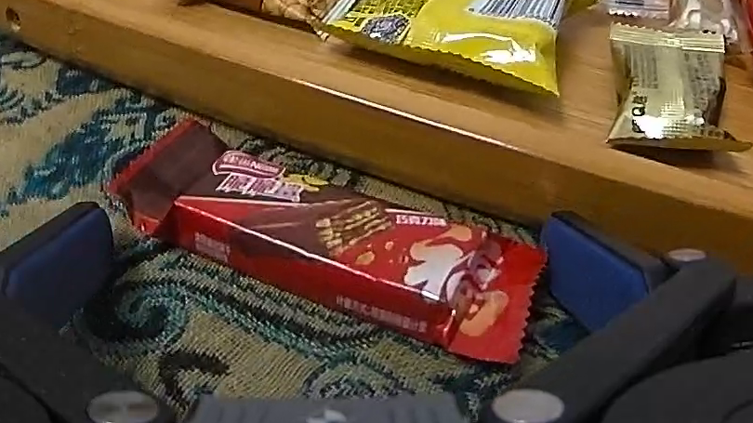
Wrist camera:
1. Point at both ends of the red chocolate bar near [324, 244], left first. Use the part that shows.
[121, 159] and [532, 316]
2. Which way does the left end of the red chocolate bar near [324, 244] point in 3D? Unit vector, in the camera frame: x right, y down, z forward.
(-0.89, -0.31, 0.34)
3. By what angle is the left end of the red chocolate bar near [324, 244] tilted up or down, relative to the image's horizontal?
21 degrees up.
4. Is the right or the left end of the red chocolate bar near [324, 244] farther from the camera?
The left end.
